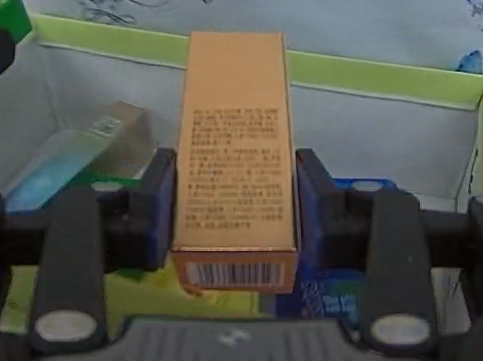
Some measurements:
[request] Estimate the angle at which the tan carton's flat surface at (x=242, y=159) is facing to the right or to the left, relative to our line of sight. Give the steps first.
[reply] Normal (right, down, forward): (-0.05, -0.53, -0.85)
Result: left by 3°
